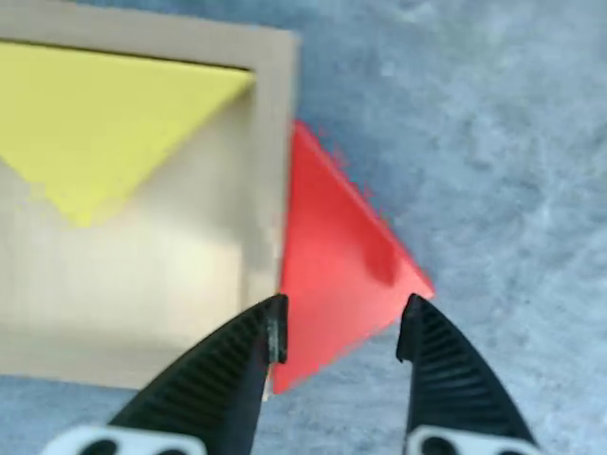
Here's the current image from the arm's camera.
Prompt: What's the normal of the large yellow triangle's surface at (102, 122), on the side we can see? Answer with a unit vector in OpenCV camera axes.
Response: [-0.05, 0.41, -0.91]

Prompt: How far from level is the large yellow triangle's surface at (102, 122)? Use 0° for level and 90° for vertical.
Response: 1°

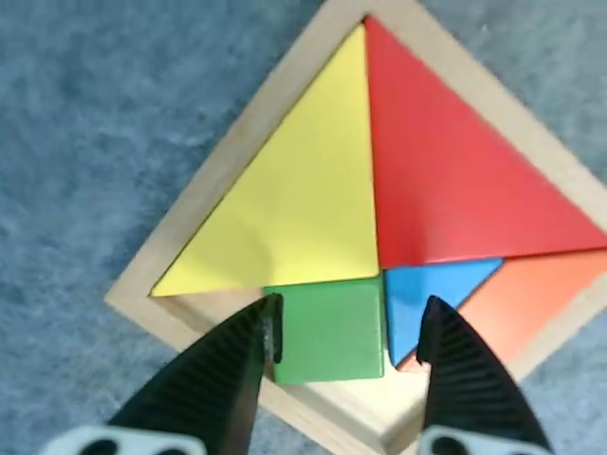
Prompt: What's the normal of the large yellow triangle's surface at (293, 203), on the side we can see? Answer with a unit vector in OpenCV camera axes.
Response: [-0.05, 0.30, -0.95]

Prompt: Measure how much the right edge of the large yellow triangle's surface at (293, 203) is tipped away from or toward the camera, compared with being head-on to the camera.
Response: Toward by 4°

